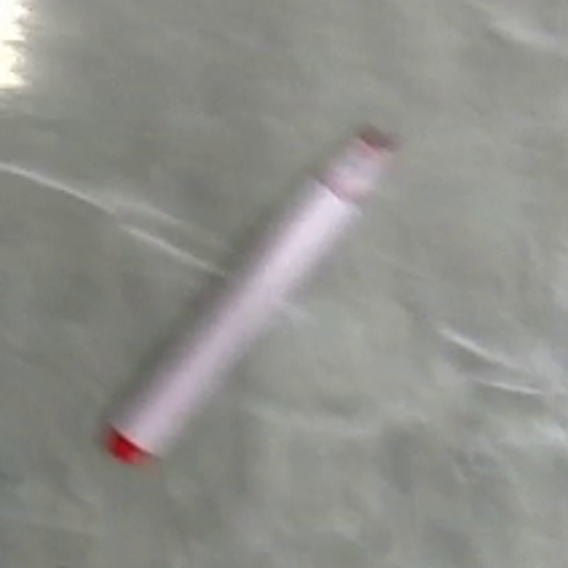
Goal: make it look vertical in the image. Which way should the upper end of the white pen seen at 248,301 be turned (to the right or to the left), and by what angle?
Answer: Turn it left by 39 deg
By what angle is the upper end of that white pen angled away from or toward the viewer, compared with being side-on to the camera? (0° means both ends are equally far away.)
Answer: Away by 5 deg
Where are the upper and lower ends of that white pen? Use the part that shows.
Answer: 386,134 and 120,458
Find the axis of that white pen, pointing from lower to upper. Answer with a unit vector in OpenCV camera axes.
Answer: [0.63, -0.77, 0.11]
